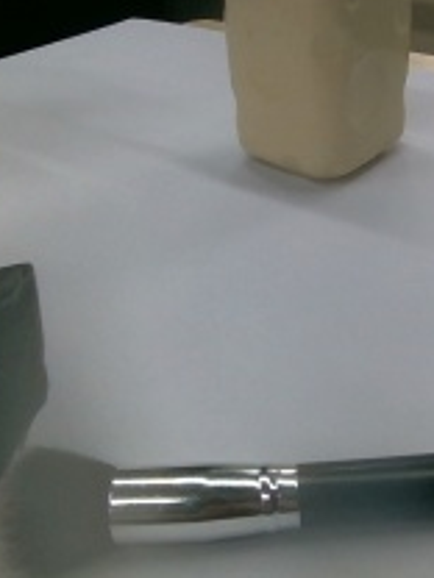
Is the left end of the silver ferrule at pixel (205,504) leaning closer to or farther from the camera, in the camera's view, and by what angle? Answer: farther by 6°
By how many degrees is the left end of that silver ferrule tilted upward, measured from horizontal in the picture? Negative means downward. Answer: -3
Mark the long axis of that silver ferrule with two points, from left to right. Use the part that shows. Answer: (108,509) and (297,500)
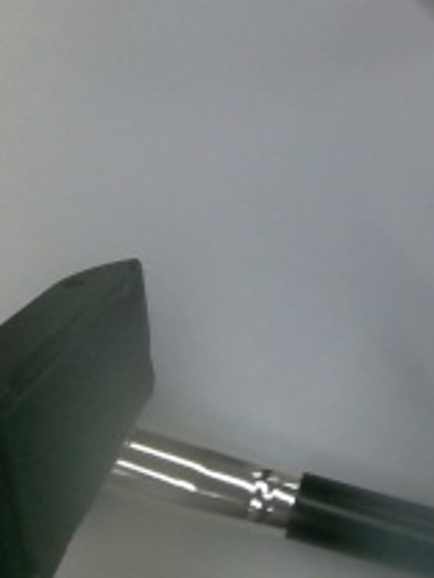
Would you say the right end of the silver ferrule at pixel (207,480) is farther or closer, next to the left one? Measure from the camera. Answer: closer
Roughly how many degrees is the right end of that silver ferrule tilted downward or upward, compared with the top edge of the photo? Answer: down by 17°
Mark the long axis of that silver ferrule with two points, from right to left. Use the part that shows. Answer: (293,505) and (119,453)
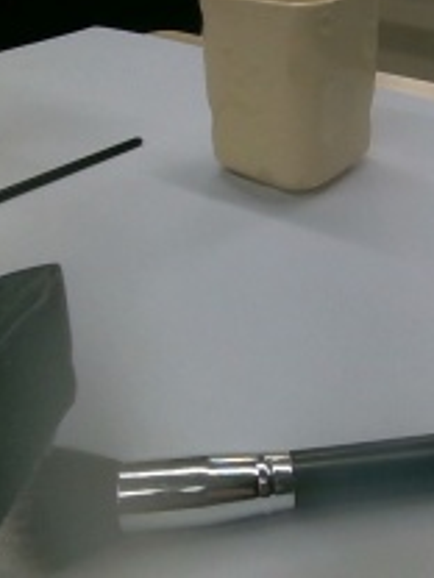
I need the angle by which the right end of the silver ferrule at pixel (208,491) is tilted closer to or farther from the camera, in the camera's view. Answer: closer by 3°
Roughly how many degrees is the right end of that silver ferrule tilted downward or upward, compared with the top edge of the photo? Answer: up by 9°
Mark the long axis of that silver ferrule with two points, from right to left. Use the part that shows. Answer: (292,478) and (118,505)
